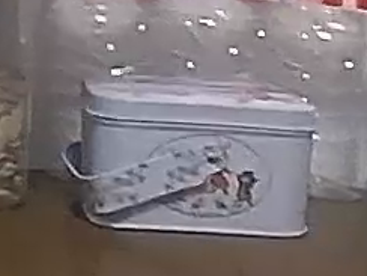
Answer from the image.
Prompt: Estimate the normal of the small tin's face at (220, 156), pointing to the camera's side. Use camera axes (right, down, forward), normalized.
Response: [0.23, 0.11, -0.97]

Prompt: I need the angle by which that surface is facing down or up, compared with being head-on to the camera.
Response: 8 degrees down

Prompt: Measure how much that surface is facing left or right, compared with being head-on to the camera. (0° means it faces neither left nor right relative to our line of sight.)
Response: 15 degrees right

